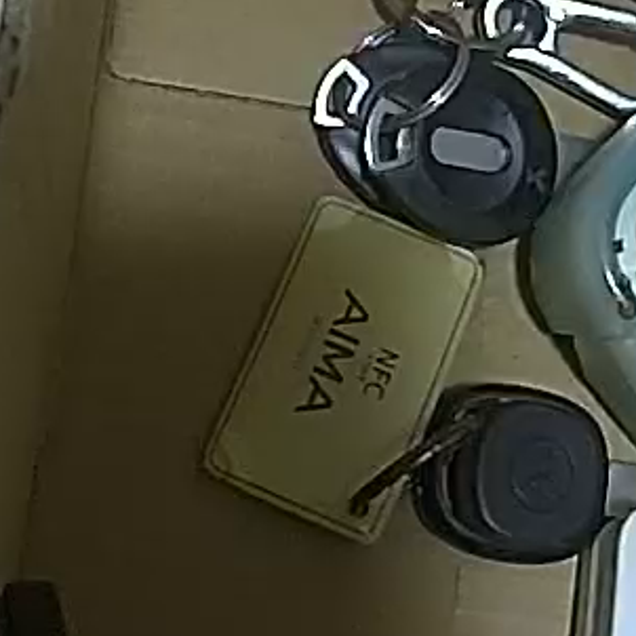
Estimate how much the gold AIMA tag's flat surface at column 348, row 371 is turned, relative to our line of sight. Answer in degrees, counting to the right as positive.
11
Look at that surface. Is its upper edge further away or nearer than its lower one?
Further away
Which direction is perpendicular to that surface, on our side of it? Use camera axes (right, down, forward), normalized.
(0.16, -0.28, -0.95)
